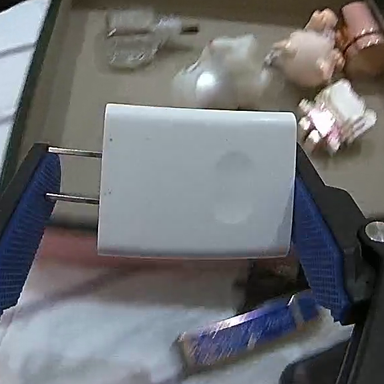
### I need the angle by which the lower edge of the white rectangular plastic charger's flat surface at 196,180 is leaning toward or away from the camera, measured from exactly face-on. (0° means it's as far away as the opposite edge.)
away by 8°

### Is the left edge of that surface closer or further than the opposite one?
closer

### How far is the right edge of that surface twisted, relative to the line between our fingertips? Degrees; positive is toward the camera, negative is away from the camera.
-3

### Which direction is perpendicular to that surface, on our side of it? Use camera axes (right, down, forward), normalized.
[0.13, 0.16, -0.98]

